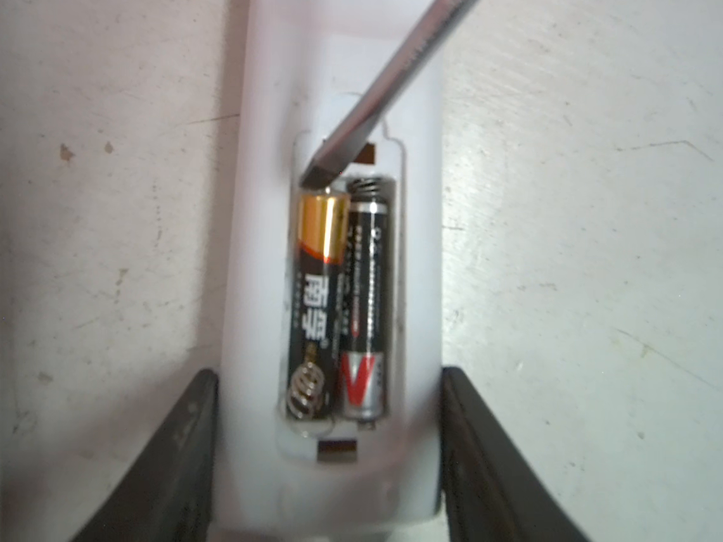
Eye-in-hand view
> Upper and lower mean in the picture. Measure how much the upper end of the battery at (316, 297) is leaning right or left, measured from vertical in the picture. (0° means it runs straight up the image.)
right by 4°
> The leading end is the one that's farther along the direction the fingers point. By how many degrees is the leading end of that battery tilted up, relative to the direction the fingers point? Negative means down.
55
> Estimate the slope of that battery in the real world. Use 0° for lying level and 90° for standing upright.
3°
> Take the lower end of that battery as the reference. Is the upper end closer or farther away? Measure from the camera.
closer
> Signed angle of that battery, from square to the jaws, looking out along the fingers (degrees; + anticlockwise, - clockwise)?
-5
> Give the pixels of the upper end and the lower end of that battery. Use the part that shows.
(323, 190) and (308, 420)
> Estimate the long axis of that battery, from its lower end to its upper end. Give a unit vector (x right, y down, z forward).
[0.07, -0.99, -0.10]
